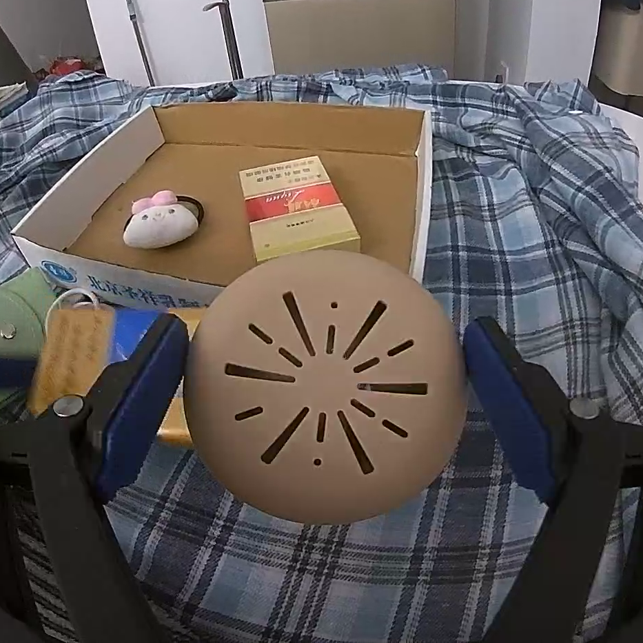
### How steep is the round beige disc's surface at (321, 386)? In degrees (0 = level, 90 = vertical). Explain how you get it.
Normal (right, down, forward): [0.00, -0.26, -0.97]
Up: [-0.07, -0.58, -0.81]
Result: 21 degrees.

